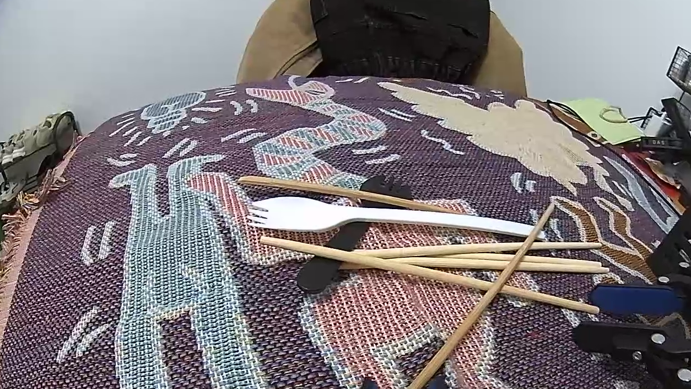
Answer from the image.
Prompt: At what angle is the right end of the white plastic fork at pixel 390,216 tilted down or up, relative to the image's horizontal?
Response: 3 degrees down.

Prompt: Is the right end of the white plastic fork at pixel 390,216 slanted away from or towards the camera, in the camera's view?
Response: Away from the camera.

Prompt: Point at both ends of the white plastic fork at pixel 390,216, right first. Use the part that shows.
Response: 531,228 and 248,215

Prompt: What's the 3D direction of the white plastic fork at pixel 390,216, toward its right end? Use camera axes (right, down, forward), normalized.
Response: (0.99, 0.04, 0.11)

